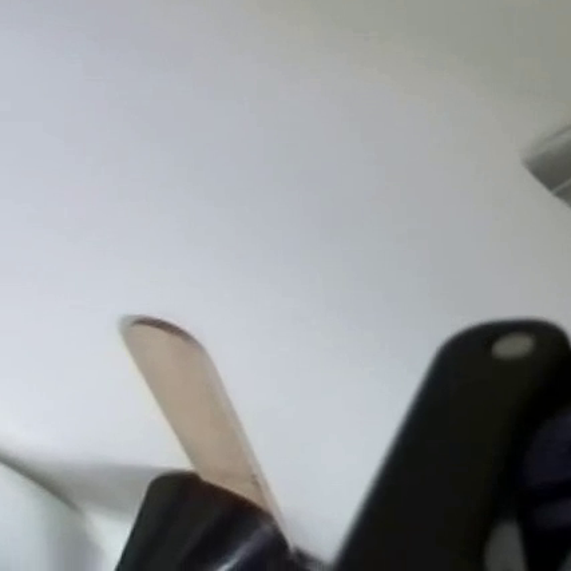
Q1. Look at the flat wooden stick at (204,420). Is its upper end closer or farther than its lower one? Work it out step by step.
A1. Ends: upper (140,311); lower (268,529)
Axis, lower to upper (right, down, forward): (-0.31, -0.72, -0.62)
Result: closer

